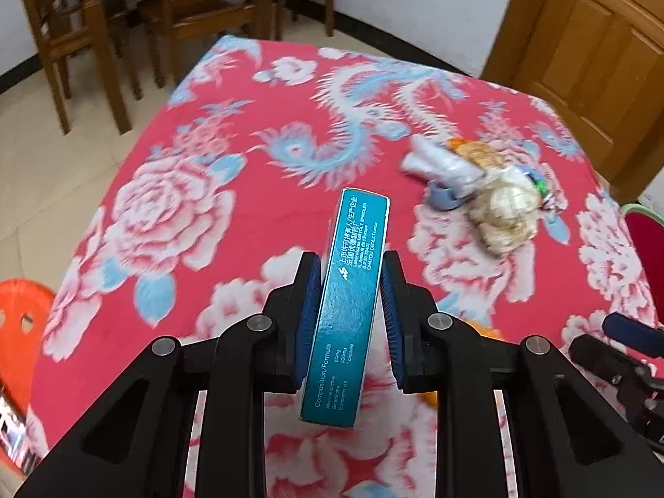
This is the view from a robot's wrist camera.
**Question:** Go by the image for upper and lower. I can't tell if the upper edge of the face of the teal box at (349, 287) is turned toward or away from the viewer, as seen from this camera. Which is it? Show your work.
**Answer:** Normal (right, down, forward): (0.13, -0.36, -0.93)
Result: Away from the viewer

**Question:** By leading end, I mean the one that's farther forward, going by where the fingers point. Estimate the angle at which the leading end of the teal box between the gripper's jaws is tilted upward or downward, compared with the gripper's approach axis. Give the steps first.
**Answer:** Ends: upper (366, 190); lower (327, 425)
Axis, lower to upper (right, down, forward): (0.18, -0.91, 0.37)
Fingers: (0.05, -0.47, 0.88)
Result: 40 deg upward

